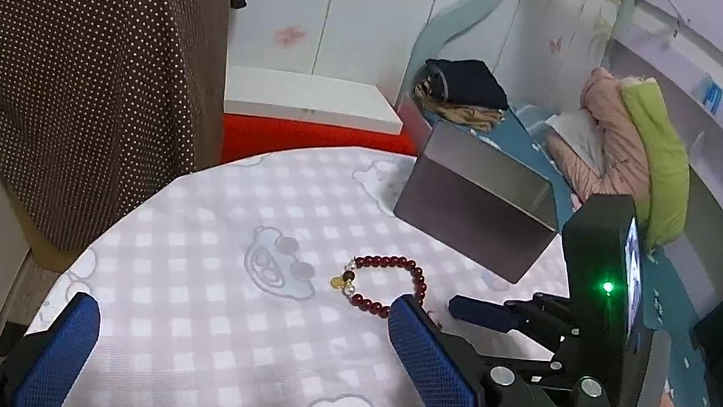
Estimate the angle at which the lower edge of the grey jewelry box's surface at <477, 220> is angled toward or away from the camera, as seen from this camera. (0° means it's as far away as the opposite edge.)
32° away from the camera
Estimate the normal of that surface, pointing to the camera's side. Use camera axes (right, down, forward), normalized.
x=-0.37, y=0.50, z=-0.79
